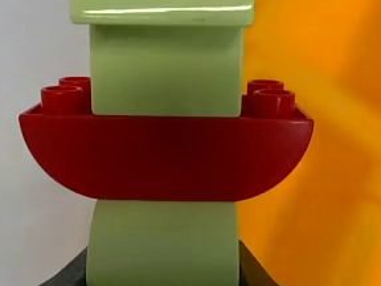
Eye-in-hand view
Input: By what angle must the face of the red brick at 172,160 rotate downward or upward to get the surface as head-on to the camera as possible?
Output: Turn it upward by 20°.
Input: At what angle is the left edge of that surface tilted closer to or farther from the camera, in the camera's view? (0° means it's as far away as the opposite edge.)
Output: Farther from the camera by 2°.
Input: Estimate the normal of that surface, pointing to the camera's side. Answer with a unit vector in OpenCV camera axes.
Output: x=0.00, y=0.31, z=-0.95
